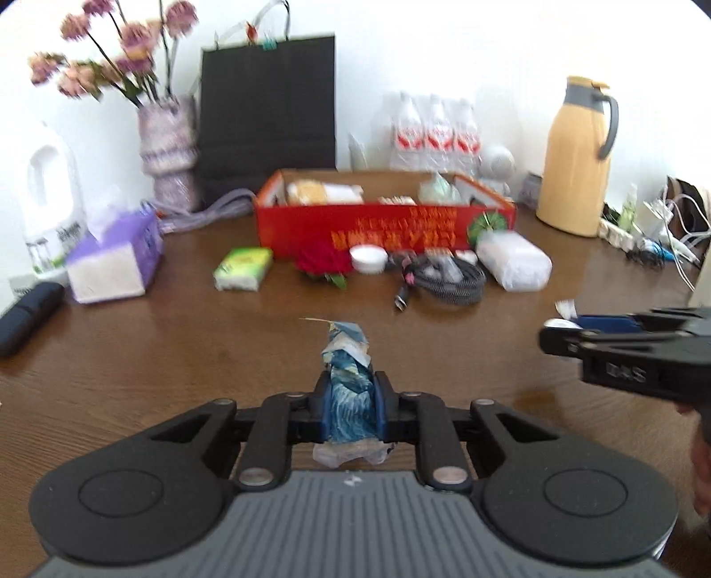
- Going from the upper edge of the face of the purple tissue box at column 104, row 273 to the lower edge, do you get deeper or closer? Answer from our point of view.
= Deeper
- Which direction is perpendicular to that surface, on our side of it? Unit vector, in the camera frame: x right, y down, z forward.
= [0.33, 0.48, -0.81]
